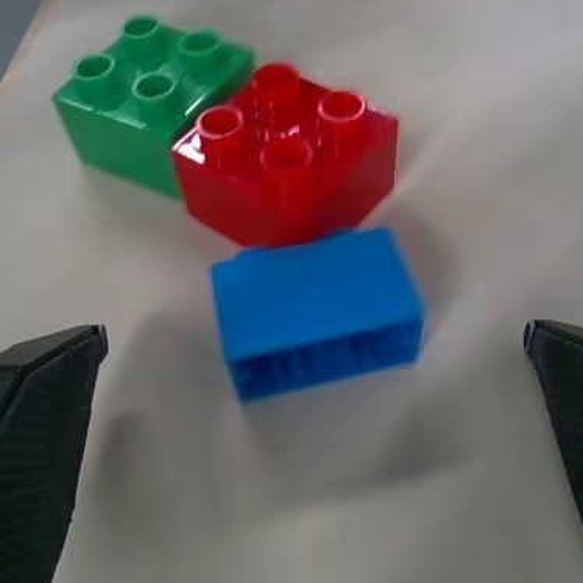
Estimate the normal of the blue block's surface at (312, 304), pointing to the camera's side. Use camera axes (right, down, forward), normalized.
(-0.09, -0.58, -0.81)
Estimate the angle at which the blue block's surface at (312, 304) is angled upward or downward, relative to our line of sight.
Upward by 34°
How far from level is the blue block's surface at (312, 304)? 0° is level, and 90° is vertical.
1°
